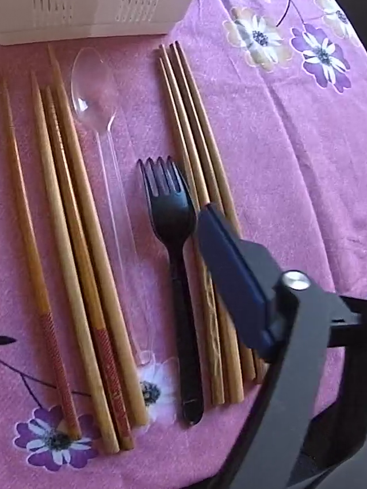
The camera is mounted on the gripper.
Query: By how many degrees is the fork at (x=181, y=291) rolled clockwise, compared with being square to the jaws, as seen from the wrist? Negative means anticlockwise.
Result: -8
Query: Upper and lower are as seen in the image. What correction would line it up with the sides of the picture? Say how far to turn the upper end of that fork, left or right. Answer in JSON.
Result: {"turn": "right", "degrees": 7}
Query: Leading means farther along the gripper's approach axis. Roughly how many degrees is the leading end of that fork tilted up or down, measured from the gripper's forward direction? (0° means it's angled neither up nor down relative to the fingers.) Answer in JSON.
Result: {"direction": "up", "degrees": 54}
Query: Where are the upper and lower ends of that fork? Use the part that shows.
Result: (x=161, y=156) and (x=193, y=424)
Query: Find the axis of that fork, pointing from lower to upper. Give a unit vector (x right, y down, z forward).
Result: x=-0.16, y=-0.99, z=-0.04
